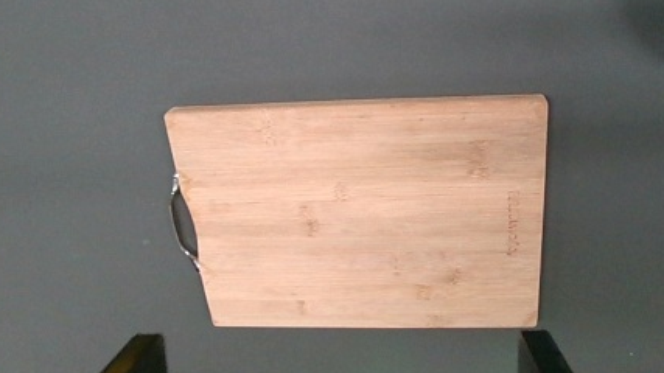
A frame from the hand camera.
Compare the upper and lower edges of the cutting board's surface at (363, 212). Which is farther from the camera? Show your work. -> Normal (right, down, forward): [-0.16, 0.48, -0.86]
Result: Lower
